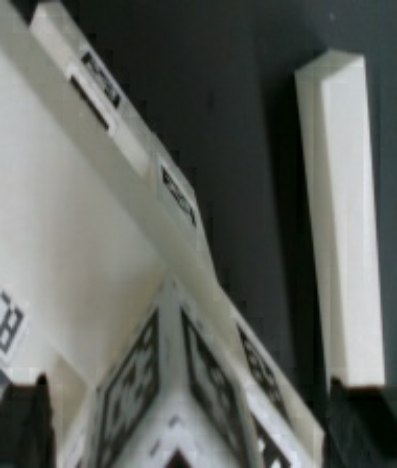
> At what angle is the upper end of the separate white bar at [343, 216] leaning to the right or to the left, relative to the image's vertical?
left by 4 degrees
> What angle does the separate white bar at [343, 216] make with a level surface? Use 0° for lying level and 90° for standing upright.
1 degree
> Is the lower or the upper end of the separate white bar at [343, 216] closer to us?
upper
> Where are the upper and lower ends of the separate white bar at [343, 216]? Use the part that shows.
[330, 51] and [355, 385]
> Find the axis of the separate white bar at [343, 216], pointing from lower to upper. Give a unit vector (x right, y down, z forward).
x=-0.26, y=-0.90, z=-0.36
